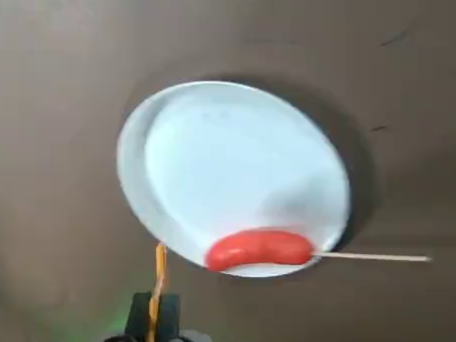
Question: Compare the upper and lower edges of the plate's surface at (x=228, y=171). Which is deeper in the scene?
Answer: the lower edge

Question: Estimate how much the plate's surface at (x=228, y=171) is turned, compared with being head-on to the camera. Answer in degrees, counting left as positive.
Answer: 22

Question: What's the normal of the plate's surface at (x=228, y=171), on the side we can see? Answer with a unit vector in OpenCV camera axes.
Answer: (-0.32, 0.53, -0.79)

